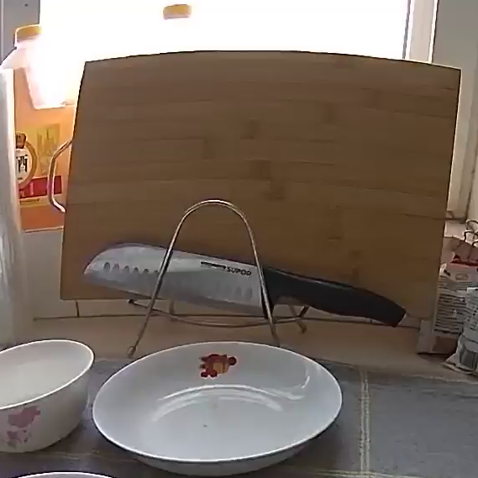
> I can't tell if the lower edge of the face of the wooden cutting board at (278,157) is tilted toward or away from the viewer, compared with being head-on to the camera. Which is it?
Toward.
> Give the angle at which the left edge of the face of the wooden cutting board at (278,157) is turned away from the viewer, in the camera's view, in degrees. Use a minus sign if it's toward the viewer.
6
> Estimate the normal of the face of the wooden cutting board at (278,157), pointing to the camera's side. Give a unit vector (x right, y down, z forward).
[-0.16, -0.09, -0.98]
